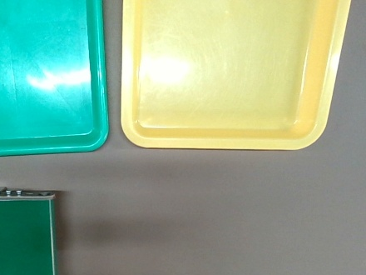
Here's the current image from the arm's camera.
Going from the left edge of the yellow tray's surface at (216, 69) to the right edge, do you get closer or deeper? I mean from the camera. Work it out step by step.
Normal (right, down, forward): [0.19, 0.08, -0.98]
Result: Deeper.

